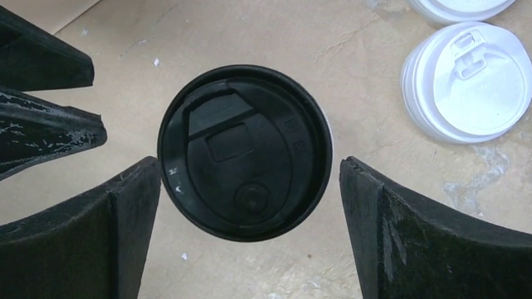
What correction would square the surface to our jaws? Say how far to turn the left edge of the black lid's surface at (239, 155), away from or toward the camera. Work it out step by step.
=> Normal (right, down, forward): x=-0.11, y=0.11, z=-0.99
Line between the fingertips: x=1.00, y=0.00, z=0.03
Result: turn it toward the camera by 8 deg
